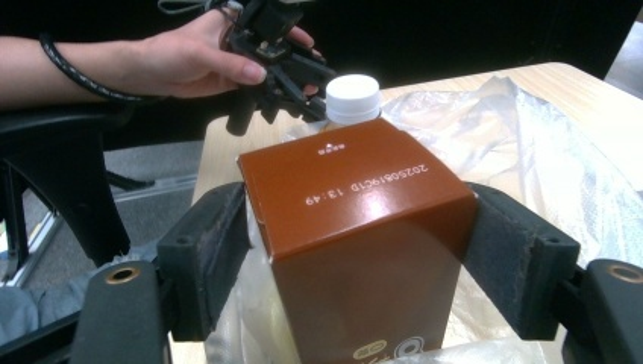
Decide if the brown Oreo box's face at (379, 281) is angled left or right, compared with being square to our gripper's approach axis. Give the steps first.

Normal (right, down, forward): x=0.35, y=0.51, z=-0.79
Fingers: x=0.00, y=-0.31, z=0.95
Result: right

